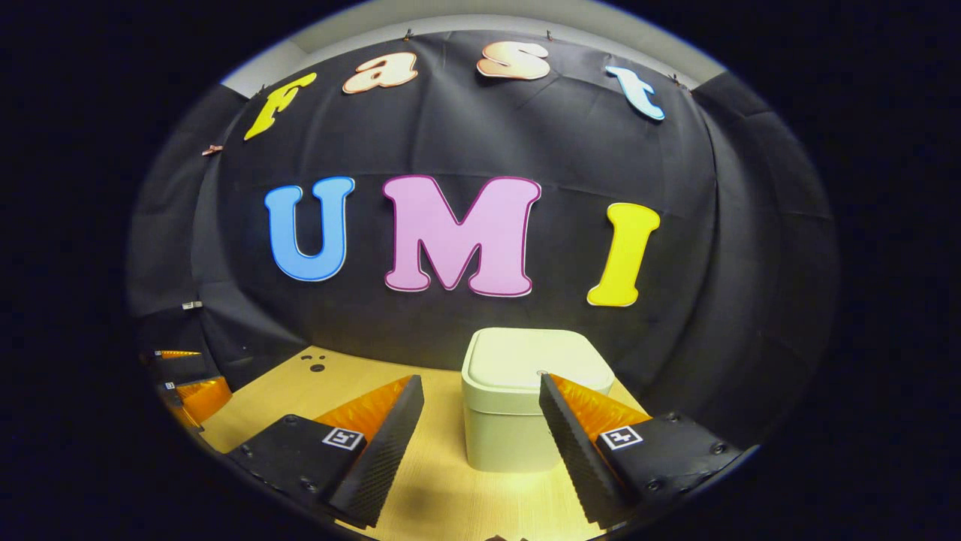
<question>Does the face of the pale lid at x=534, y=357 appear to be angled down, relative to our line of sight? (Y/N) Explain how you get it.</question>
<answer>Normal (right, down, forward): x=0.03, y=-0.99, z=-0.16
Result: N</answer>
